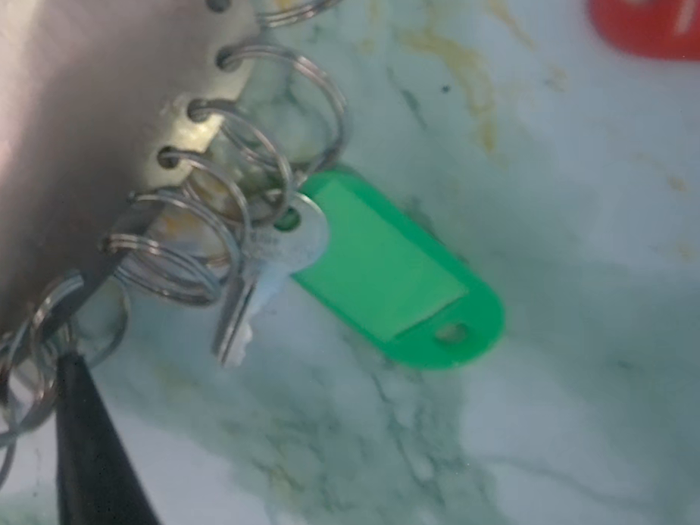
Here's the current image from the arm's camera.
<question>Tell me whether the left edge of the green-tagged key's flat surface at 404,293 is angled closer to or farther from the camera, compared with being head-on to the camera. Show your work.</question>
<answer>Normal (right, down, forward): x=0.31, y=0.56, z=-0.77
Result: closer</answer>
